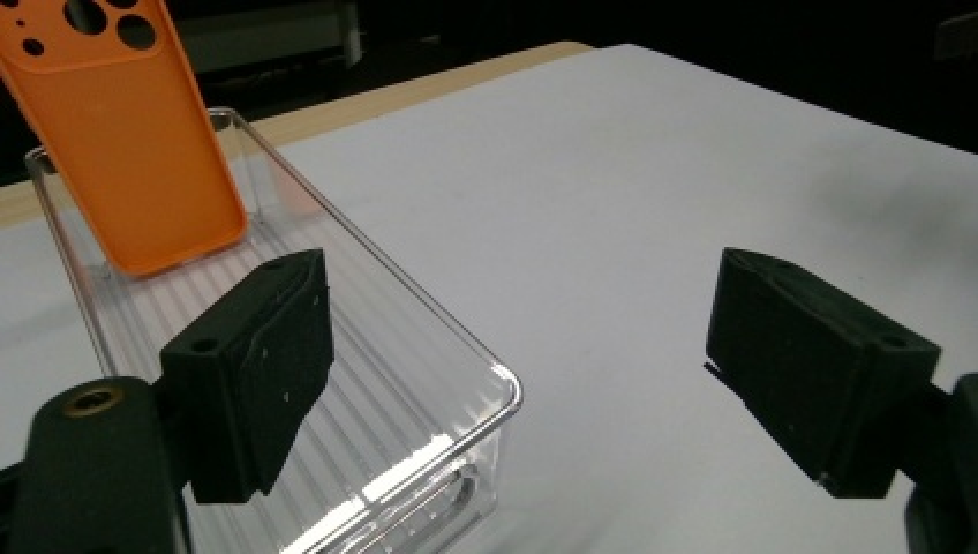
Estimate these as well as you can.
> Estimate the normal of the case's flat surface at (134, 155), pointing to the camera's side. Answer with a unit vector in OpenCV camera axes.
[0.63, 0.27, -0.72]
